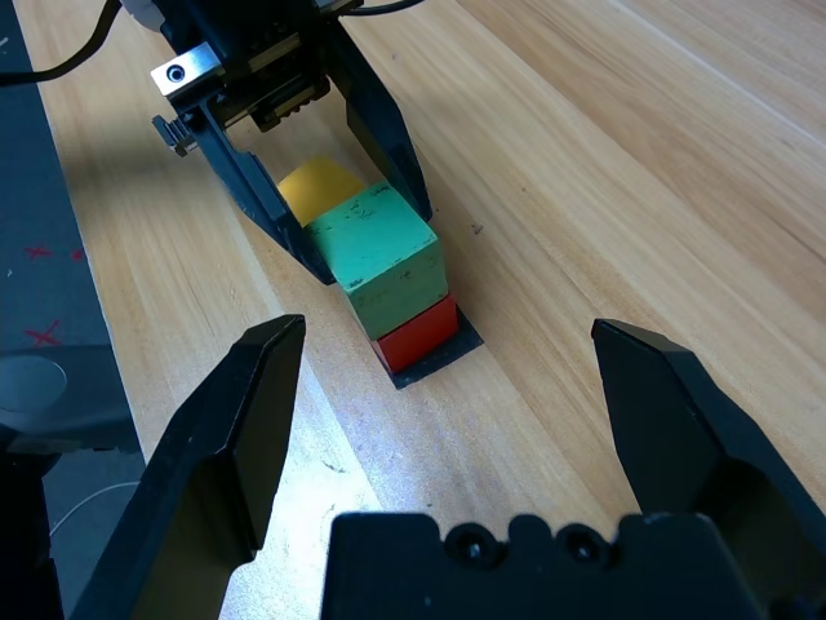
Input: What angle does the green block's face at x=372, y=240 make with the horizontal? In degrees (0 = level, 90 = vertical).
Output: 3 deg
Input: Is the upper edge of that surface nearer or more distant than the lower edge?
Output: More distant
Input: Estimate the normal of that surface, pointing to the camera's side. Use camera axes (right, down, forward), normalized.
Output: x=-0.14, y=-0.51, z=-0.85
